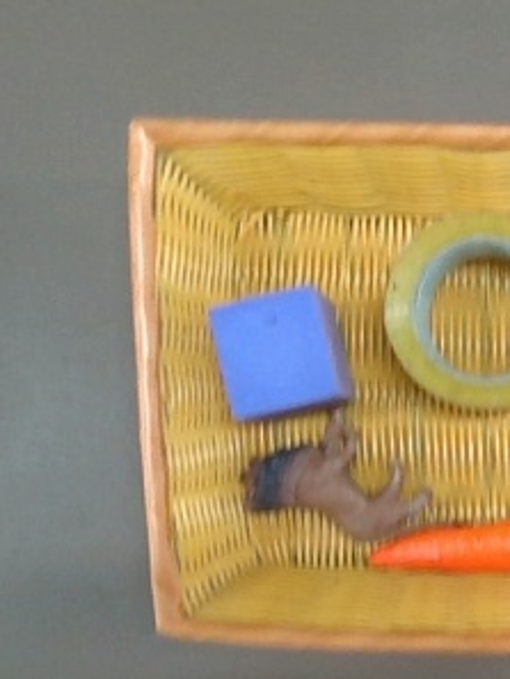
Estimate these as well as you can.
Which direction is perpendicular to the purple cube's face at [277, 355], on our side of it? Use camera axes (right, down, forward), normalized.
(-0.24, -0.11, -0.96)

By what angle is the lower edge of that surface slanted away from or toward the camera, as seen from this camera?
6 deg toward

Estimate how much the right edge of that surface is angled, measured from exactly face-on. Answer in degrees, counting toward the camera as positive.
13

